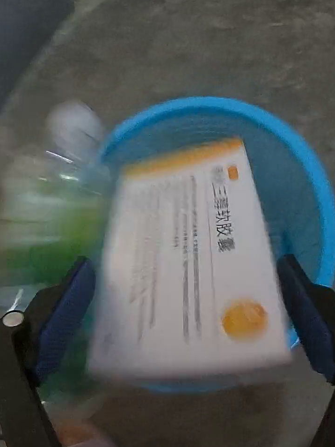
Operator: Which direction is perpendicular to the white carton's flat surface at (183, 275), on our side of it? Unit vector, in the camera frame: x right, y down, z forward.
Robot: x=-0.25, y=-0.50, z=-0.83
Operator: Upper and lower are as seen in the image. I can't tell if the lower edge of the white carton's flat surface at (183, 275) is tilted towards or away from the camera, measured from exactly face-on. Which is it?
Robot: towards
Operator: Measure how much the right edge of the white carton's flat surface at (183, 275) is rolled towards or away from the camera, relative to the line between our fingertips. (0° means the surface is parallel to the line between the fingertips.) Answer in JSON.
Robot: {"direction": "towards", "degrees": 11}
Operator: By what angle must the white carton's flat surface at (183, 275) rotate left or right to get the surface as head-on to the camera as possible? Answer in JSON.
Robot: {"turn": "right", "degrees": 13}
